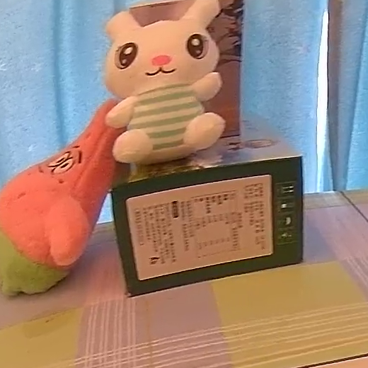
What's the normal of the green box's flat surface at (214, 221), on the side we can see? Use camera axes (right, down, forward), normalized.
(0.05, 0.25, -0.97)

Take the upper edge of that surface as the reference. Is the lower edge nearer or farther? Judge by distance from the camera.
Farther.

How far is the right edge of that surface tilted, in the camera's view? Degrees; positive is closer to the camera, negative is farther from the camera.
-6

